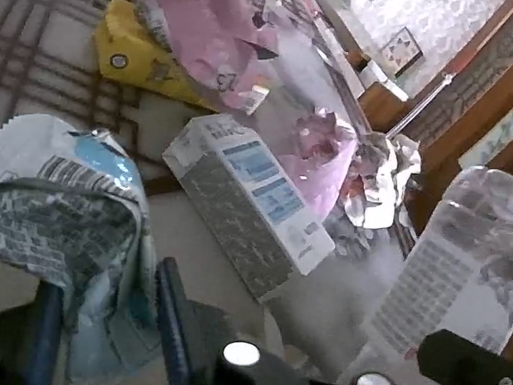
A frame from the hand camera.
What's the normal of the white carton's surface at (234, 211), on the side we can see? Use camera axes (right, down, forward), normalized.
(-0.54, 0.25, -0.80)
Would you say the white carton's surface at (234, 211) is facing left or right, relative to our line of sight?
left
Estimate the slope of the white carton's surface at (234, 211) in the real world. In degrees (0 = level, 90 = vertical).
87 deg
